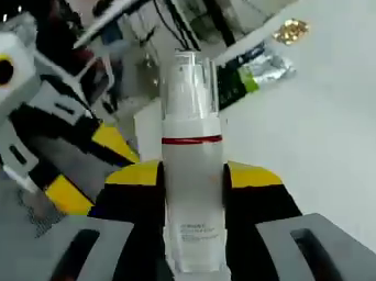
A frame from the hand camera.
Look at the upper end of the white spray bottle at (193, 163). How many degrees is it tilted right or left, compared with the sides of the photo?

3° left

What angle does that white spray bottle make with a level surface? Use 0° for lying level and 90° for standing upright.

45°

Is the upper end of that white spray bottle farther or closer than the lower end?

Closer

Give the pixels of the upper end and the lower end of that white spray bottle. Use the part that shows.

(187, 51) and (200, 272)

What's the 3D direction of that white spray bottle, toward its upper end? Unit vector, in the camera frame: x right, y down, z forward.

[-0.05, -0.99, -0.14]

